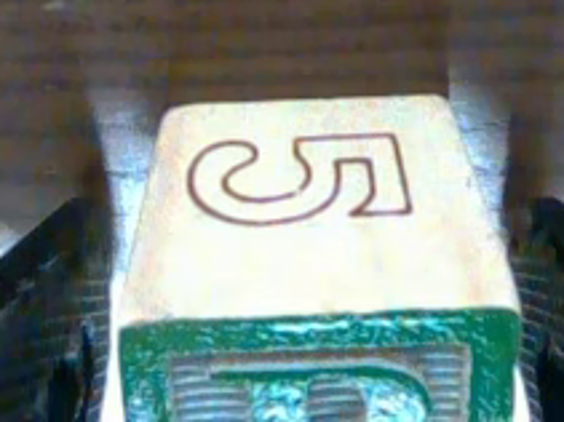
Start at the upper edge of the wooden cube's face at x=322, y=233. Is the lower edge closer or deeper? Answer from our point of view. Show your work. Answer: Normal (right, down, forward): x=-0.05, y=-0.77, z=-0.63
Result: Closer
